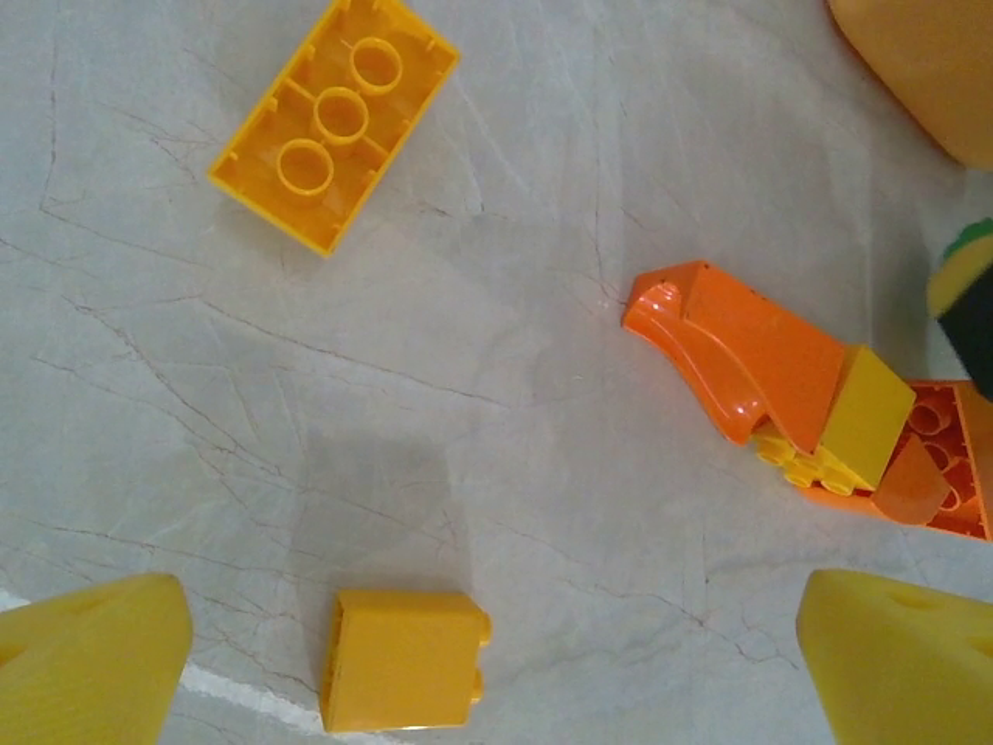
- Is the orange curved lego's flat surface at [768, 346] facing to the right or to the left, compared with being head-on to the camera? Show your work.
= Normal (right, down, forward): x=0.37, y=0.01, z=-0.93
Result: right
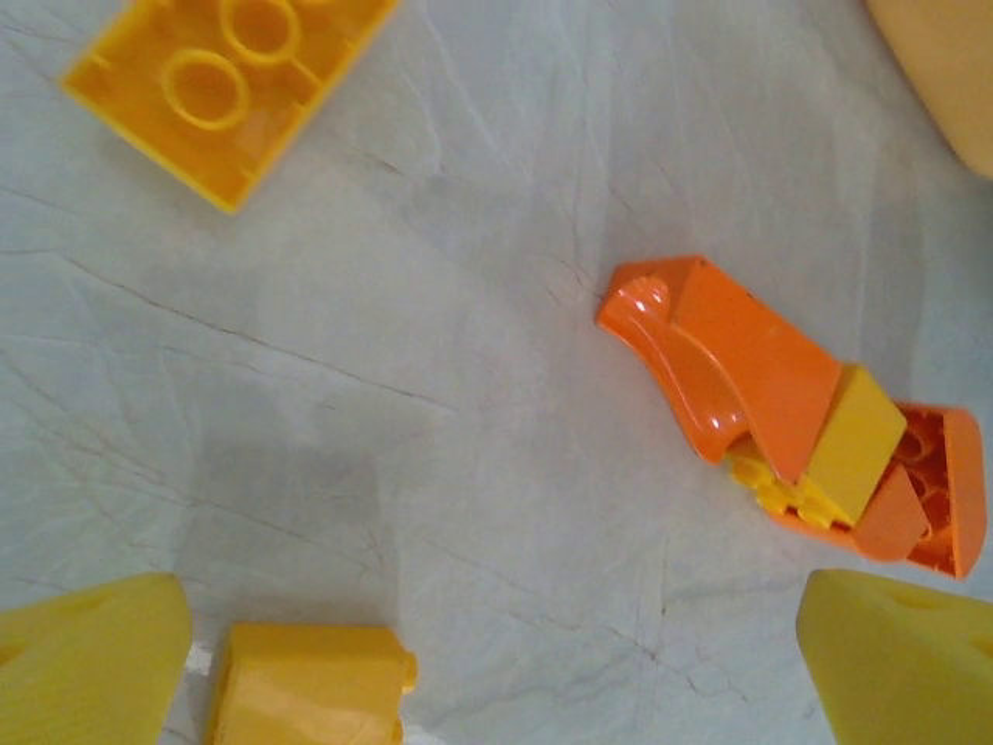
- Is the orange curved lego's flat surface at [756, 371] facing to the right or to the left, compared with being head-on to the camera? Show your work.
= Normal (right, down, forward): x=0.43, y=0.10, z=-0.90
Result: right
